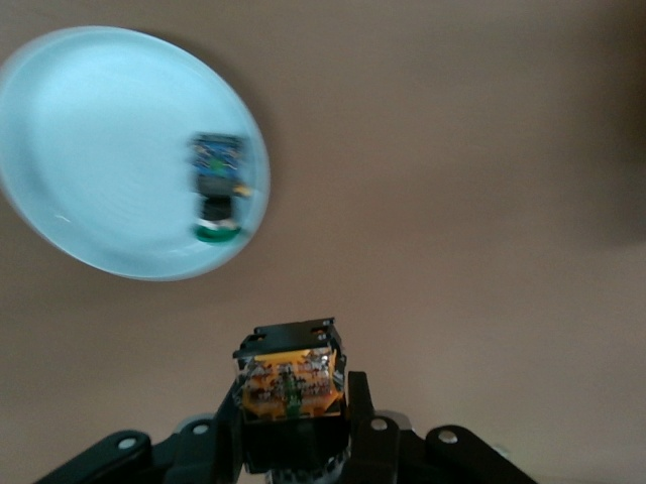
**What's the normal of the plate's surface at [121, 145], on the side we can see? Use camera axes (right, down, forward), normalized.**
x=0.10, y=0.46, z=-0.88

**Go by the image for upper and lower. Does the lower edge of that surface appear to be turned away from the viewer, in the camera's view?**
Yes

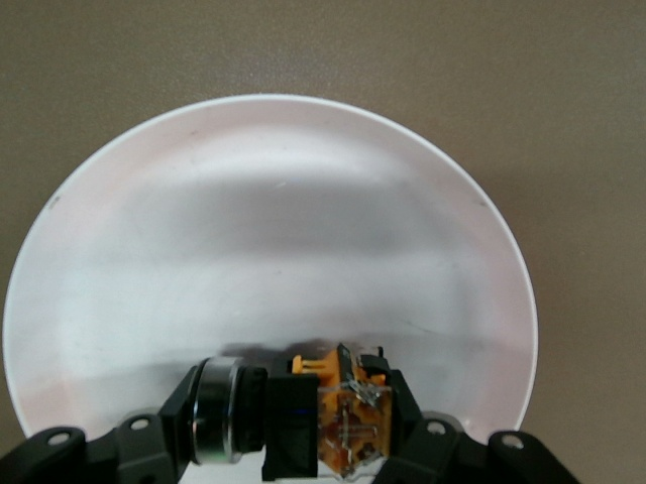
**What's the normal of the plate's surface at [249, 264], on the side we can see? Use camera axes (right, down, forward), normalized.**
x=0.06, y=0.22, z=-0.97

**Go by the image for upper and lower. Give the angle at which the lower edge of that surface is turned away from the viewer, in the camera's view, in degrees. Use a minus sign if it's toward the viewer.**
16

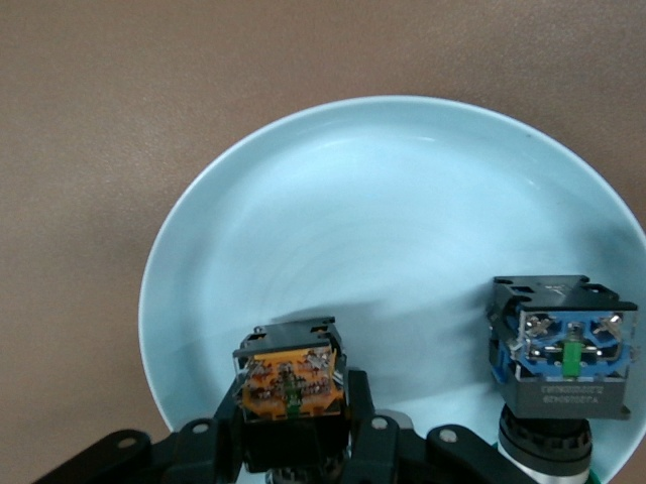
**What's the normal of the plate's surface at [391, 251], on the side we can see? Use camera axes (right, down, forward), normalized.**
x=-0.14, y=0.29, z=-0.95

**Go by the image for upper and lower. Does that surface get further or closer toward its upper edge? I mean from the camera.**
Closer

